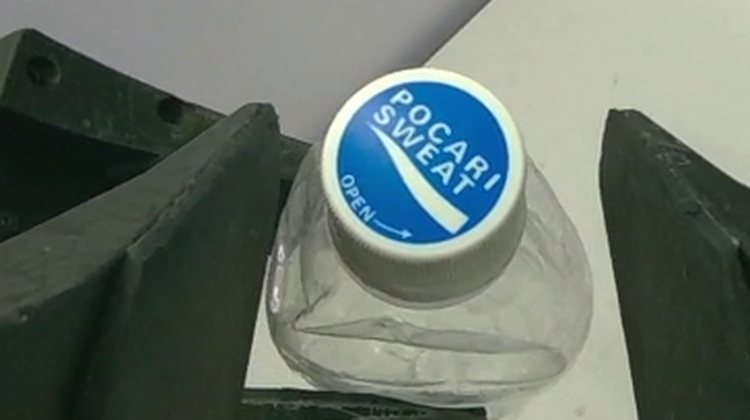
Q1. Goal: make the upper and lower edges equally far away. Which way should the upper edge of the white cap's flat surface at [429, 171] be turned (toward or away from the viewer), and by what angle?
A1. turn it toward the viewer by 16°

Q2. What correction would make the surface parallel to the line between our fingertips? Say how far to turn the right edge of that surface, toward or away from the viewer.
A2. turn it toward the viewer by 3°

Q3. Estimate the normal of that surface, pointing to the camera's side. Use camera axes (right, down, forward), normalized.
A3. [-0.02, -0.23, -0.97]

